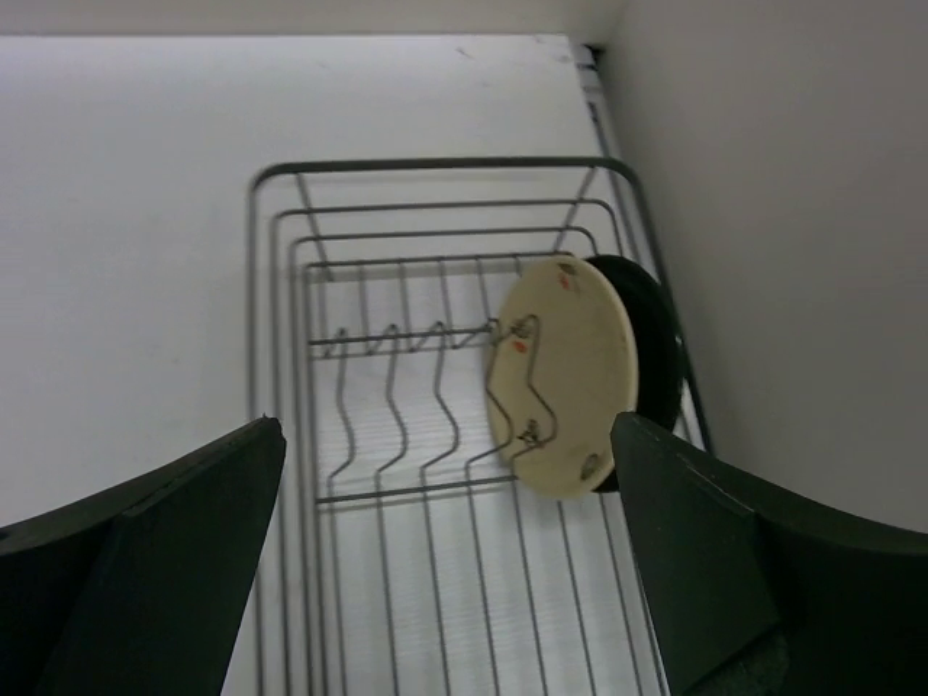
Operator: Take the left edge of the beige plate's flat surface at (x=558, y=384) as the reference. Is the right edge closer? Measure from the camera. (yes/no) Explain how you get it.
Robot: Normal (right, down, forward): (-0.87, -0.06, -0.48)
Result: yes
